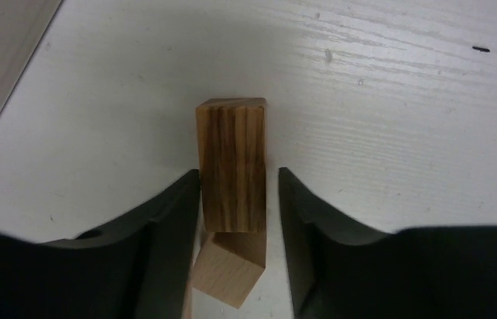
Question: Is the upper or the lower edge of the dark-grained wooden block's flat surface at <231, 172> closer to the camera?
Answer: the upper edge

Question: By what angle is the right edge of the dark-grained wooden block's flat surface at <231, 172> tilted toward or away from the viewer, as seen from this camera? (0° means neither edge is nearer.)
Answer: toward the viewer by 8 degrees

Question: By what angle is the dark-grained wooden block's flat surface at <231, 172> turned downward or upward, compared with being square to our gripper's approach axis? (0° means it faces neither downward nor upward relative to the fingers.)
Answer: upward by 37 degrees

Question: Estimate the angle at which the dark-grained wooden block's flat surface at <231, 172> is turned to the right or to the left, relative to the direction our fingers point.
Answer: to the left by 5 degrees

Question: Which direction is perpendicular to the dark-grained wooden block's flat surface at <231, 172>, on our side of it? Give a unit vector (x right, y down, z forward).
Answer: x=-0.08, y=0.30, z=-0.95

